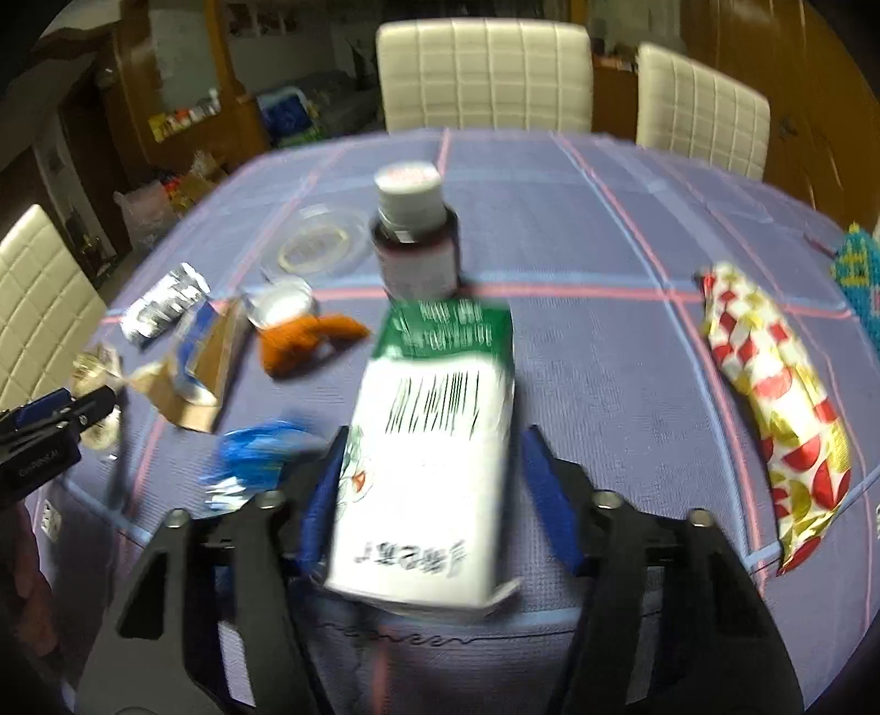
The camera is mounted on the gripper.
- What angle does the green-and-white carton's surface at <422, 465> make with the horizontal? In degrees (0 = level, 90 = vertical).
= 2°
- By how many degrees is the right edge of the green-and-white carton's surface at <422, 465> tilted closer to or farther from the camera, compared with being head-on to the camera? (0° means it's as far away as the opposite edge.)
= Closer by 8°
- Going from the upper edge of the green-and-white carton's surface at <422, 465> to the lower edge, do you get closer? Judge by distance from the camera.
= Yes
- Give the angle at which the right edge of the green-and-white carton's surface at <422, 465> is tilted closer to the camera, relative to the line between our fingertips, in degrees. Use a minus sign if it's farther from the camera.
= 5
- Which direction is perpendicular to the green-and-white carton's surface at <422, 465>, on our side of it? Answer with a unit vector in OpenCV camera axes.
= (-0.09, -0.58, -0.81)
